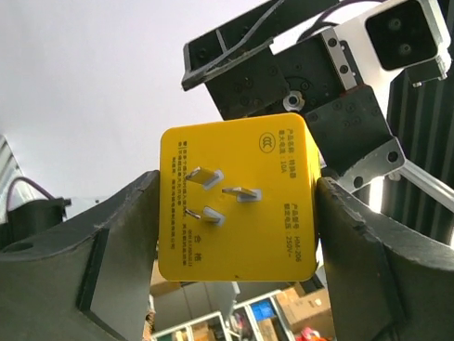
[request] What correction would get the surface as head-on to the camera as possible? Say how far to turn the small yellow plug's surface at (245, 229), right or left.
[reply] Turn it right by 14°.
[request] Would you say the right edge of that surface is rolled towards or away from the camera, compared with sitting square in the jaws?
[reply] Towards the camera.
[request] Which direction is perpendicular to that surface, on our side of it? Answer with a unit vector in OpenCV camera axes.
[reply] x=-0.29, y=-0.18, z=-0.94
